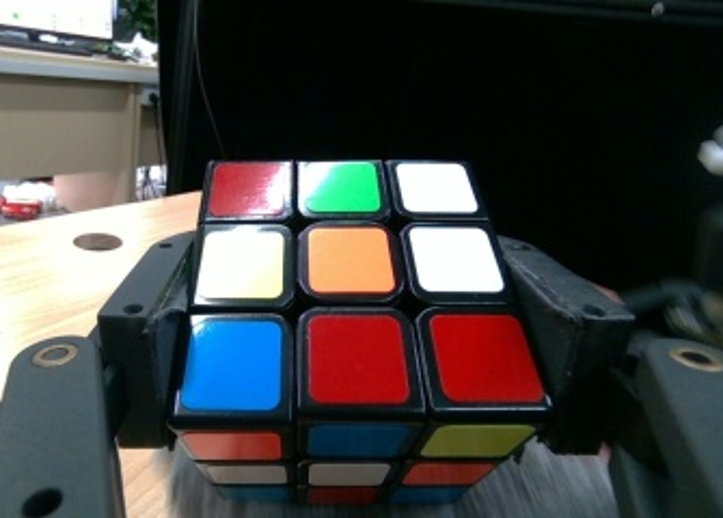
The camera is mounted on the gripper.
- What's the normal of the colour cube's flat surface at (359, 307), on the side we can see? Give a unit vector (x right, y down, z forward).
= x=0.10, y=-0.60, z=-0.80
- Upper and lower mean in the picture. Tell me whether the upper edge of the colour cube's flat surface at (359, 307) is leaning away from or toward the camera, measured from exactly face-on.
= away from the camera
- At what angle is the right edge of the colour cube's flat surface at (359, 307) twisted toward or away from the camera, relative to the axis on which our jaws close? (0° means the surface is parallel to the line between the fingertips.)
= 1° toward the camera
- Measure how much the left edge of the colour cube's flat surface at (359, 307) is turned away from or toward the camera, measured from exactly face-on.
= 7° toward the camera
